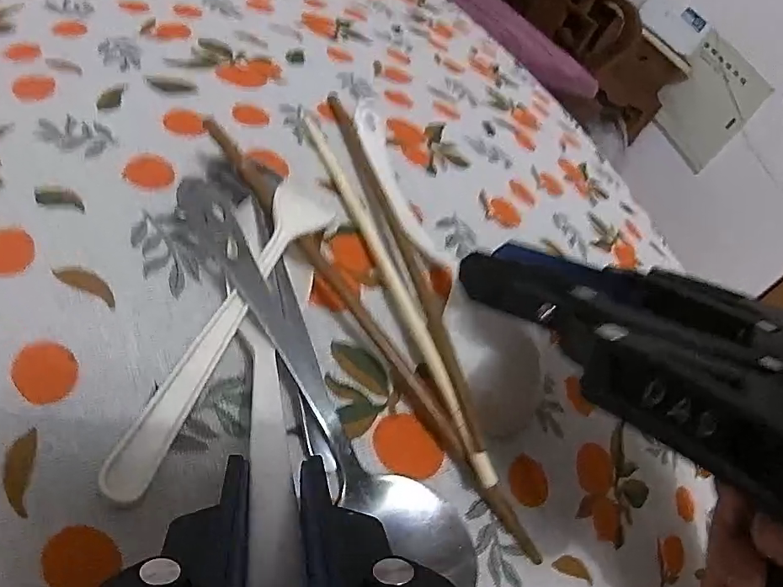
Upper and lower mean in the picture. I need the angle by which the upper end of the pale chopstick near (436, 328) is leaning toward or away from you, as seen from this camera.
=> Away from me by 31°
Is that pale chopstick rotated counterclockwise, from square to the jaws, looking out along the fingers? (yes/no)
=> Yes
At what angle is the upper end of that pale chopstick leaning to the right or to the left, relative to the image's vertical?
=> To the left by 21°
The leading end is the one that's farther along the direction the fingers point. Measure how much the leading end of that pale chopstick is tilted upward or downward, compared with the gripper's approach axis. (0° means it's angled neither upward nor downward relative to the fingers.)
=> Upward by 46°
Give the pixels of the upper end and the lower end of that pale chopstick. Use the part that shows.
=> (330, 94) and (517, 571)
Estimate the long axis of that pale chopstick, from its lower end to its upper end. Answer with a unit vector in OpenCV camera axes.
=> [-0.31, -0.82, 0.49]
